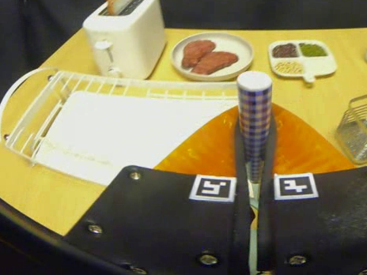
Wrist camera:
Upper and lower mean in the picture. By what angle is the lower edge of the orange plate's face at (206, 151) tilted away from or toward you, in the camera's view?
48 deg toward.
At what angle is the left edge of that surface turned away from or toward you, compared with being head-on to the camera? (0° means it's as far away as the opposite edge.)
6 deg away.
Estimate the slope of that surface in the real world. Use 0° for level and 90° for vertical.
18 deg.
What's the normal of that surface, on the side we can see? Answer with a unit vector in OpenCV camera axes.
x=-0.09, y=-0.78, z=-0.62
